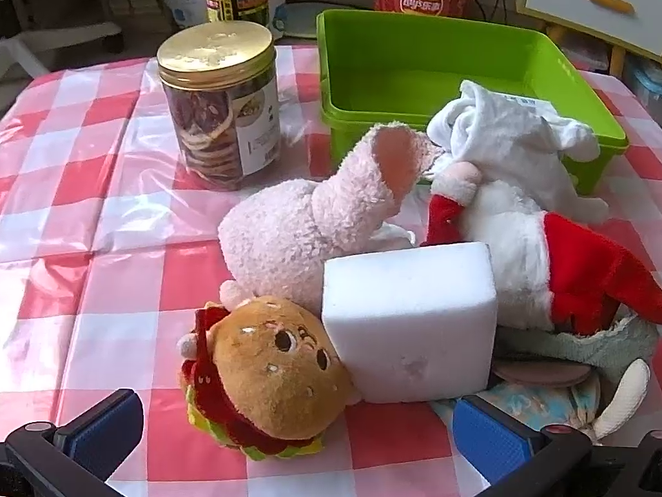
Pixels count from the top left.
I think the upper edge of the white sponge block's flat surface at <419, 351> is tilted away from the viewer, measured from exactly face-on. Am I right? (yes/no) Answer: no
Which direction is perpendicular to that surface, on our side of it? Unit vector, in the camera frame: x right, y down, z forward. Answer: x=-0.03, y=0.77, z=-0.64
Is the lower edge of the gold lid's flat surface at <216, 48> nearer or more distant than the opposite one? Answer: nearer
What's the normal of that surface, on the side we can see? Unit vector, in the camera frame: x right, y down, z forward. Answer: x=0.02, y=-0.61, z=-0.79
